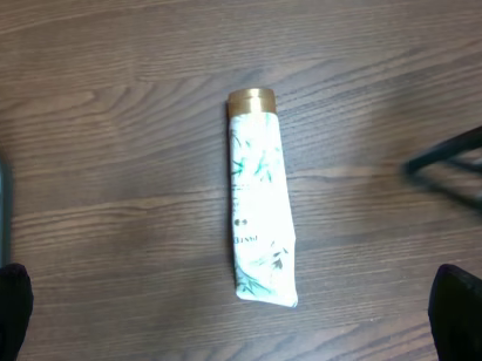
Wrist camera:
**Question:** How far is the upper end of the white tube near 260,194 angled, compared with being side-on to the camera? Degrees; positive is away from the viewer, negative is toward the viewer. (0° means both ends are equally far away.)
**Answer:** 2

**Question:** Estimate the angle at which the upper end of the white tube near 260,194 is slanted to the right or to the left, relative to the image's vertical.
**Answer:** 5 degrees left

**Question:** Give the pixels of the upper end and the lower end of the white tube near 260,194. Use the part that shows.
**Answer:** 250,89 and 270,307

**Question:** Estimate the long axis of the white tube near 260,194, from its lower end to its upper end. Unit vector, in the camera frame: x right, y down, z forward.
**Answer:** x=-0.08, y=-0.99, z=0.08

